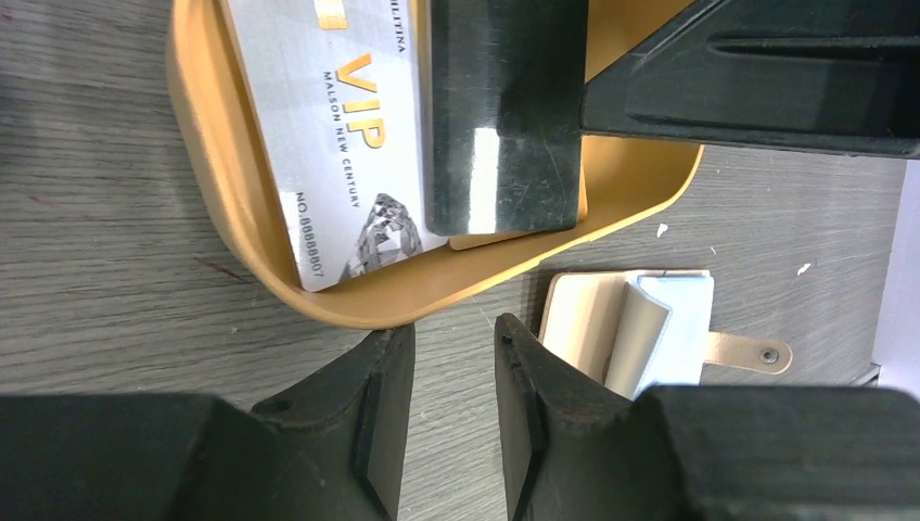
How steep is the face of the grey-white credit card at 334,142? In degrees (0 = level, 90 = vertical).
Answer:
4°
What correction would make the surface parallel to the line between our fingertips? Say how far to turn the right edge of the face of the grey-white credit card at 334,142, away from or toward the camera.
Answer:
Turn it 32° toward the camera
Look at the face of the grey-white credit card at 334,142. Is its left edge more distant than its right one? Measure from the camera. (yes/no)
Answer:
No
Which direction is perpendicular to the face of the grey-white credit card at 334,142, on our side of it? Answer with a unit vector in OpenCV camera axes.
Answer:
(0.53, 0.16, -0.83)
